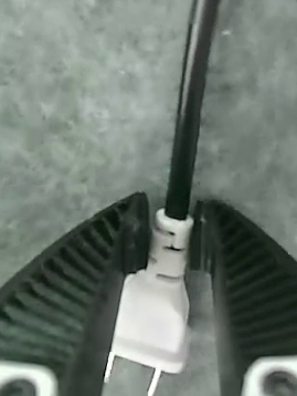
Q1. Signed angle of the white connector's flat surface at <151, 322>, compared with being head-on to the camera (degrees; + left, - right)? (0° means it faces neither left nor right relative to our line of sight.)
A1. 15

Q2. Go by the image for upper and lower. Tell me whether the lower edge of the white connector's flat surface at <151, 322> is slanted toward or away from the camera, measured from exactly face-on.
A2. Away.

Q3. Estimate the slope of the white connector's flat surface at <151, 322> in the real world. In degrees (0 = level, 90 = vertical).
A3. 9 deg.

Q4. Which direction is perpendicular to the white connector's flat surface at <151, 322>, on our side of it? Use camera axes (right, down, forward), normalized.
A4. x=-0.24, y=0.26, z=-0.94

